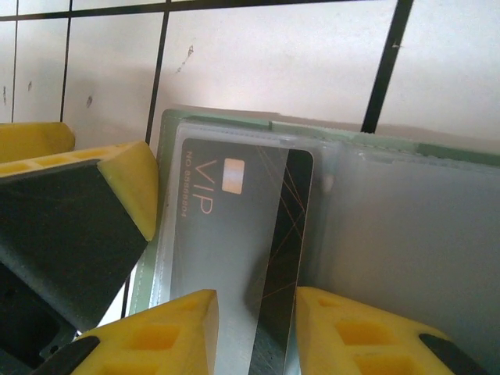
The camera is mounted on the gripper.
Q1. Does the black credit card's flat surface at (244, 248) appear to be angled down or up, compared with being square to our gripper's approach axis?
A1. up

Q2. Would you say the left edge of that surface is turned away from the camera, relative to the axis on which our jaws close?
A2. yes

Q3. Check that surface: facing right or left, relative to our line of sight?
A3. left

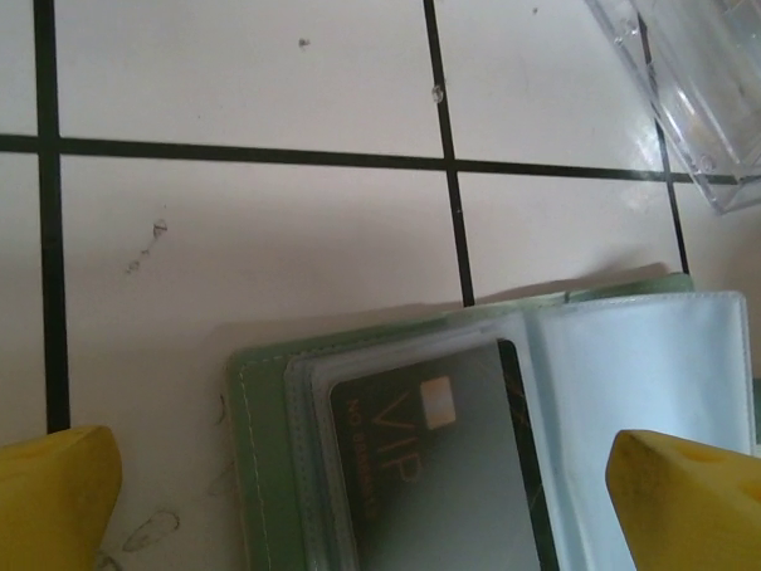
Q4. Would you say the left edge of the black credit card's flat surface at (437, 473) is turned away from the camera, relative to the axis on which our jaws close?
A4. no

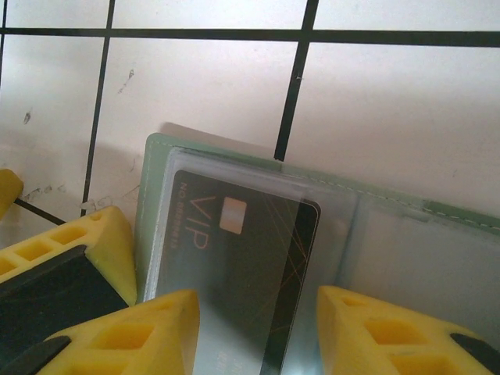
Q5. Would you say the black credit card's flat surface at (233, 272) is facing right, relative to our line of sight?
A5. no

